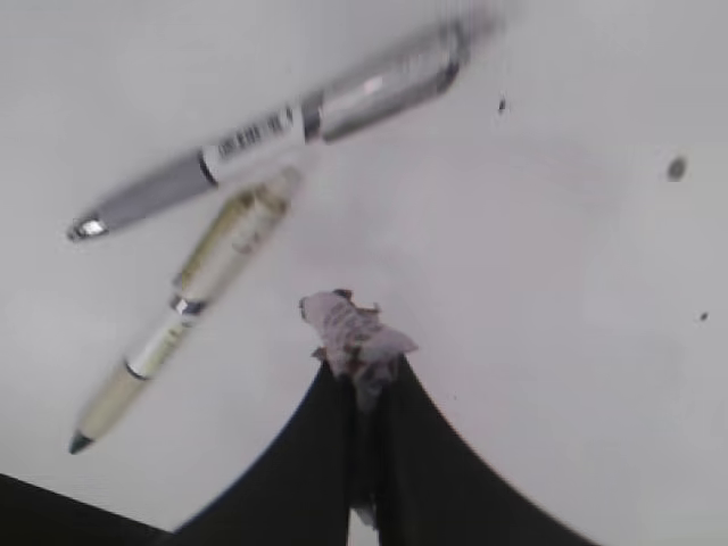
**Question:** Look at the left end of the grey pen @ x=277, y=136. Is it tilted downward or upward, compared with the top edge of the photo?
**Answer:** Down

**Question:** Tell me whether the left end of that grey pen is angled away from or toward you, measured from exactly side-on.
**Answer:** Away

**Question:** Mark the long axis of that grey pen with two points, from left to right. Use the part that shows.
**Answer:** x=67, y=234 and x=476, y=41

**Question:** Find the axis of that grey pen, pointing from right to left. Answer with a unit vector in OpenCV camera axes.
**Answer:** [-0.91, 0.37, 0.21]

